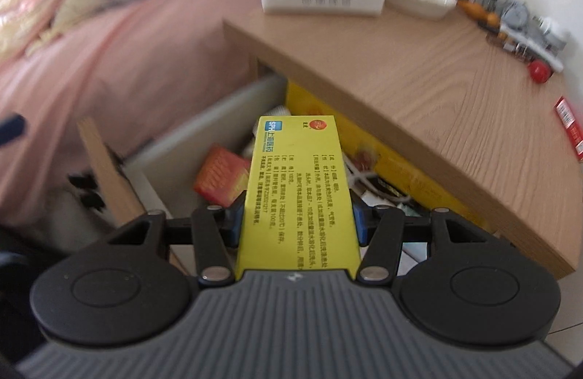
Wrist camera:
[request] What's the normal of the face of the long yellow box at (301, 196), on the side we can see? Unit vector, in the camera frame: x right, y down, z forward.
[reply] x=-0.03, y=-0.65, z=-0.76
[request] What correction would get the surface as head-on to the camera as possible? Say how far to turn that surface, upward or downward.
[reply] Turn it down by 39 degrees
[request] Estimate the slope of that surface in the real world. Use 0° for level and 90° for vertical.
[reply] 13 degrees
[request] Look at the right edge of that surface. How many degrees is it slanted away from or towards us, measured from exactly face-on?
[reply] Towards by 1 degree
